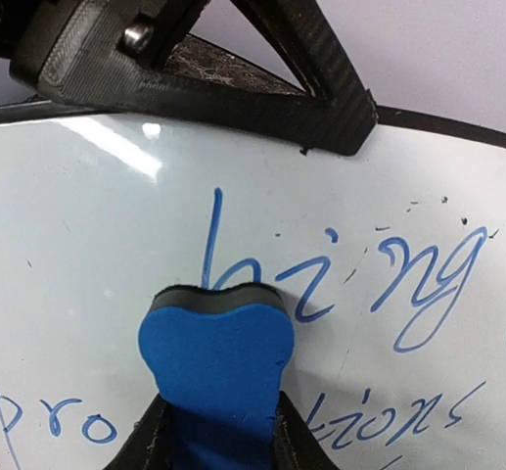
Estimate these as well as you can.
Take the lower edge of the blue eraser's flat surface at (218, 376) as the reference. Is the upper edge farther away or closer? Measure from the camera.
closer

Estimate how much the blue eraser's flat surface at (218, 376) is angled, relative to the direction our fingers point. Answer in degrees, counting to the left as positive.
0

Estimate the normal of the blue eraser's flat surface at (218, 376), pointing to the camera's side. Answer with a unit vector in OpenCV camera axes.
(0.10, 0.12, -0.99)

